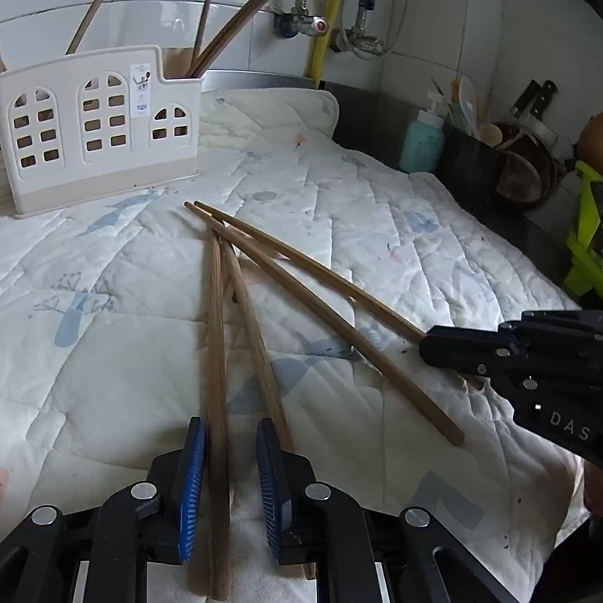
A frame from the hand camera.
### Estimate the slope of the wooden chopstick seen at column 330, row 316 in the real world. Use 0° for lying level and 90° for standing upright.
2°

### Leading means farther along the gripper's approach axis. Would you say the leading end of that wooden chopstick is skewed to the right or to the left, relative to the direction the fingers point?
Left

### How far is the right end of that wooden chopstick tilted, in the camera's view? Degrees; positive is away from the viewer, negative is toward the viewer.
-27

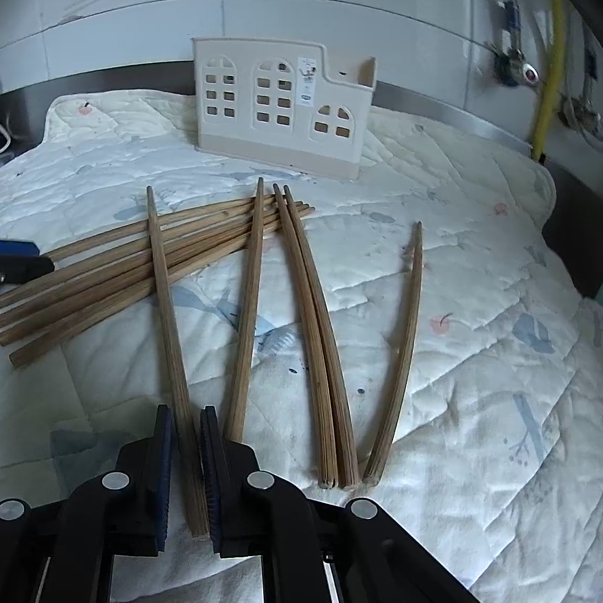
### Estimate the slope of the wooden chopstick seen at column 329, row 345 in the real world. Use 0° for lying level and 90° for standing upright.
2°

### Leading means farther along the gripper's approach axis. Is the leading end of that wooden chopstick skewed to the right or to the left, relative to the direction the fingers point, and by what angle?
Right by 8°

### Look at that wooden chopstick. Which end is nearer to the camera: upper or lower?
Lower

